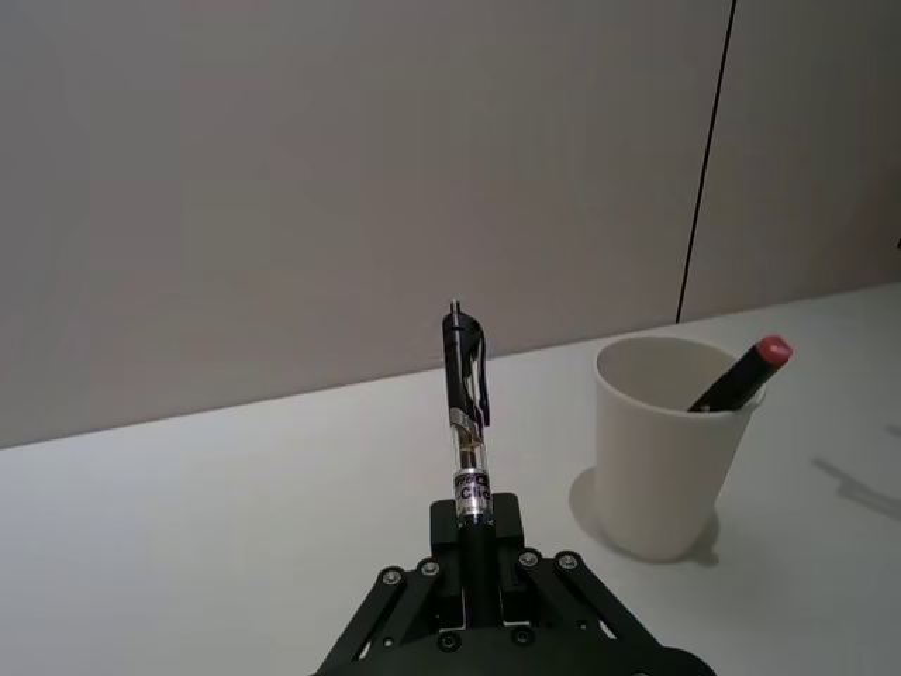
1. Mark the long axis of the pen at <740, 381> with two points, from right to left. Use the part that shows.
<788, 344> and <695, 416>
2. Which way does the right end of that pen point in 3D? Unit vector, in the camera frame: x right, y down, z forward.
(0.32, -0.60, -0.74)
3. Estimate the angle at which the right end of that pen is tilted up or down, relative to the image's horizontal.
up by 38 degrees
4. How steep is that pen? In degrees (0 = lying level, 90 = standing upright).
60 degrees
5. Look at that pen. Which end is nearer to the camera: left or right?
right
